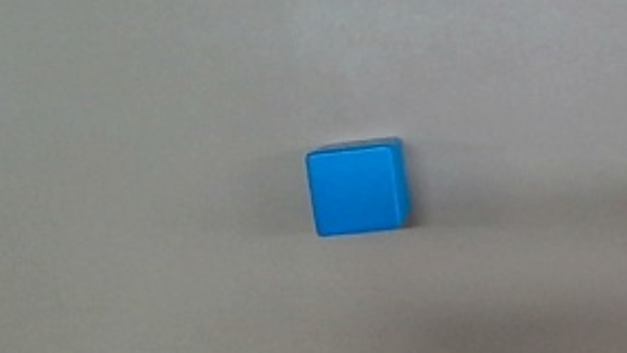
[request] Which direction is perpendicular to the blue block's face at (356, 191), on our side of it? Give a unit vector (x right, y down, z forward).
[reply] [-0.21, 0.13, -0.97]
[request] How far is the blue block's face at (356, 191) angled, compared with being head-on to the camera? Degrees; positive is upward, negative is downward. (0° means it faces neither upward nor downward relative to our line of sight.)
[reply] -8
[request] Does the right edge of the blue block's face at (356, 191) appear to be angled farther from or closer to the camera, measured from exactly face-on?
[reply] Closer.
